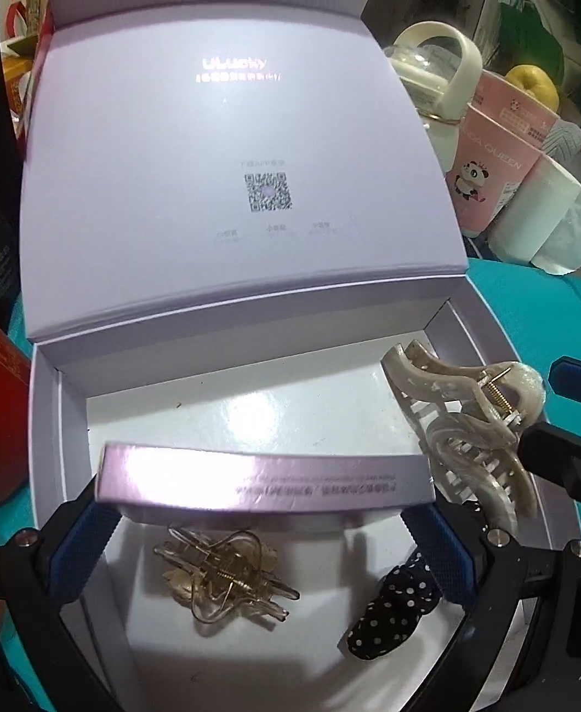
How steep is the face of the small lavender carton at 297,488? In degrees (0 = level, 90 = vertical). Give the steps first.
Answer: Normal (right, down, forward): (0.26, -0.53, -0.81)
Up: (0.16, -0.49, -0.86)
Result: 7 degrees
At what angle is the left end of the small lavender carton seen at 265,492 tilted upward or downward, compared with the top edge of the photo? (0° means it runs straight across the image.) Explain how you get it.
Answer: Ends: left 97,476; right 434,486
Result: 2 degrees up
